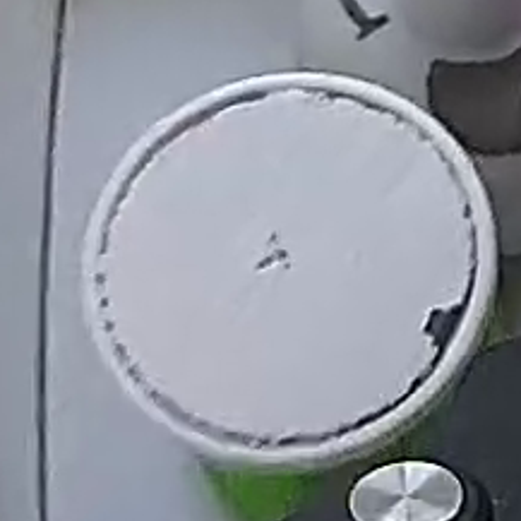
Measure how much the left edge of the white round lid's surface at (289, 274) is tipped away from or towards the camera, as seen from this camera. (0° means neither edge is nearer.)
Away by 15 deg.
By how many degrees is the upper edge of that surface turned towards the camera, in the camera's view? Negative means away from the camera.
-23
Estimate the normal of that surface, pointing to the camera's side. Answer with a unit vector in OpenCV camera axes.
[-0.25, -0.39, -0.89]
